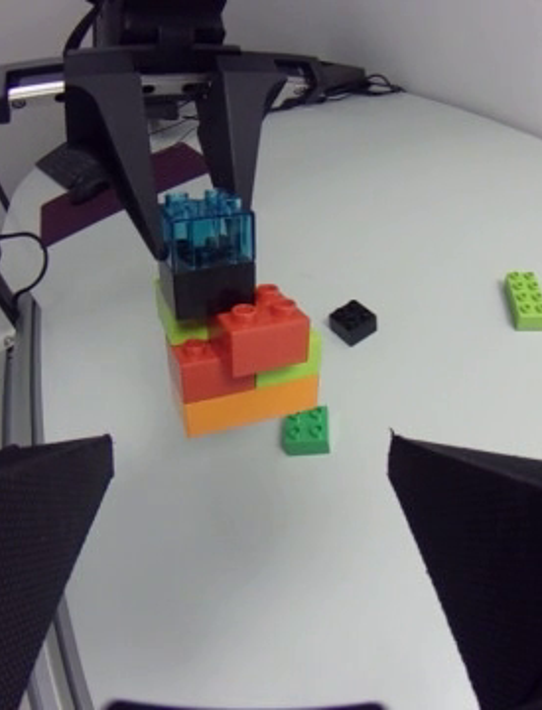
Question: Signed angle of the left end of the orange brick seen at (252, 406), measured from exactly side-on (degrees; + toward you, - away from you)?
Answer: 12

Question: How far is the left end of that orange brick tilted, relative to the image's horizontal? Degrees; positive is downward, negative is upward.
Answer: 12

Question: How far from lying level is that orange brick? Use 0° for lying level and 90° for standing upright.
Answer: 14 degrees.

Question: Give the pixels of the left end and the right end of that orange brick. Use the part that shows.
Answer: (183, 420) and (321, 391)

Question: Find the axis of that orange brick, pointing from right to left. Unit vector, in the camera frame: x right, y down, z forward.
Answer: x=-0.95, y=0.18, z=-0.27

